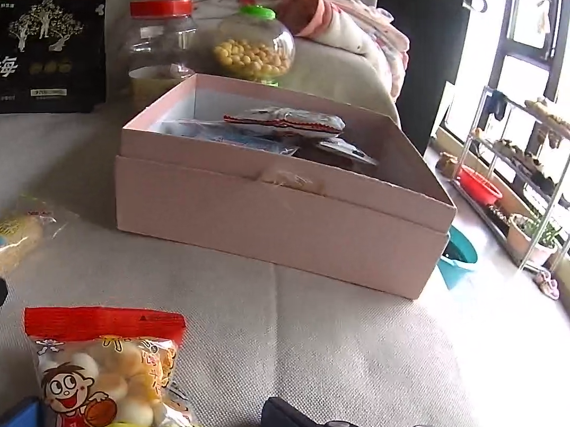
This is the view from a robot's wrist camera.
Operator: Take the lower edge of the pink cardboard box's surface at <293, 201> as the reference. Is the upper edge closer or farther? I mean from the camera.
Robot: closer
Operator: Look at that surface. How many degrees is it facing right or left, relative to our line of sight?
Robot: 1° right
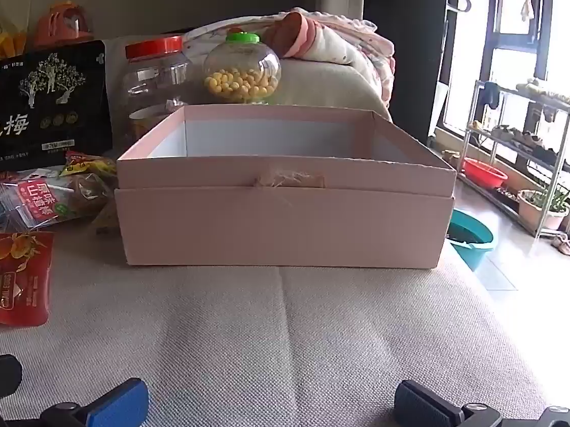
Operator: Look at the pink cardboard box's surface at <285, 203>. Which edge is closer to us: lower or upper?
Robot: the upper edge
